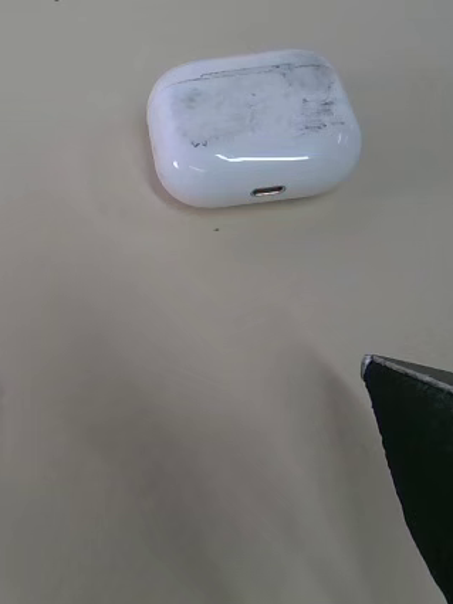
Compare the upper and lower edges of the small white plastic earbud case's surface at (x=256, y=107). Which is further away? Upper.
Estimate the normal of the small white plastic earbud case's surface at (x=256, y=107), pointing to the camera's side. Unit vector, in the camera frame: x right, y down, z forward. [0.07, -0.46, -0.88]
